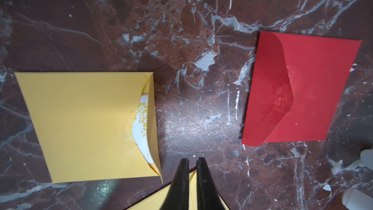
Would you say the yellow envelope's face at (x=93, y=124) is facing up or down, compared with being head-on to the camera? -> down
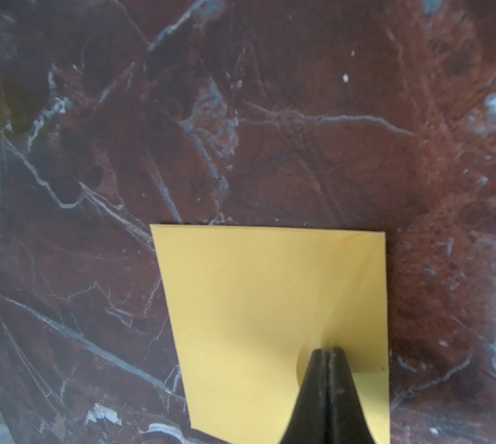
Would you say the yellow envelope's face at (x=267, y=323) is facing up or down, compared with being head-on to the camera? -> down
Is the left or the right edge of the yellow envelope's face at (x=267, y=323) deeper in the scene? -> the left edge
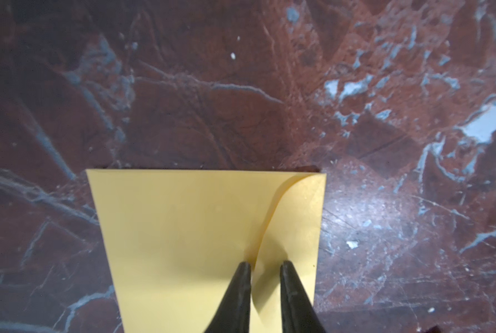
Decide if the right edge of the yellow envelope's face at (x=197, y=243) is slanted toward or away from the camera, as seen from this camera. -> toward the camera
